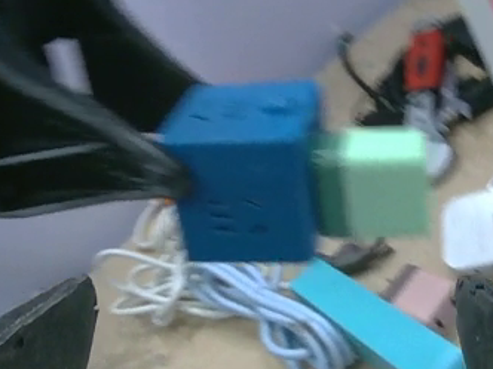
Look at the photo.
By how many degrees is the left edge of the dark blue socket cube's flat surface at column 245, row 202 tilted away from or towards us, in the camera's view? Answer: 17 degrees away from us
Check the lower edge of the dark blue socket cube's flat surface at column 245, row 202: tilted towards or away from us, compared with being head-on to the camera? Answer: Away from us
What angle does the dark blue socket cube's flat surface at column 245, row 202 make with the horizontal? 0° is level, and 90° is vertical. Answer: 79 degrees
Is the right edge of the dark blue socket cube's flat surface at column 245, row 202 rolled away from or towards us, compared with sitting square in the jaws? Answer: Towards us
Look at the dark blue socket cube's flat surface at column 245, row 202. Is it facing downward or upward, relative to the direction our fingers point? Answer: Upward
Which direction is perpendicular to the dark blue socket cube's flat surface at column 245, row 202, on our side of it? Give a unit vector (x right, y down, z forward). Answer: [-0.25, 0.49, -0.83]
